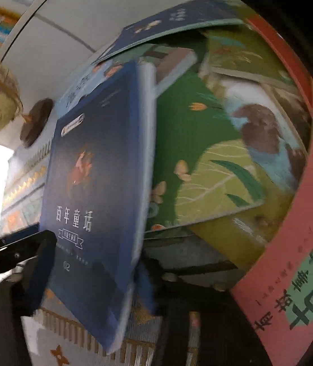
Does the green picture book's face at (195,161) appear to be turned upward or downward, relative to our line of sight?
Upward.
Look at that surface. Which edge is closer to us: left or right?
The right edge.
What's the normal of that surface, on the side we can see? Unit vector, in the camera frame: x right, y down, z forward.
x=-0.42, y=-0.27, z=-0.87
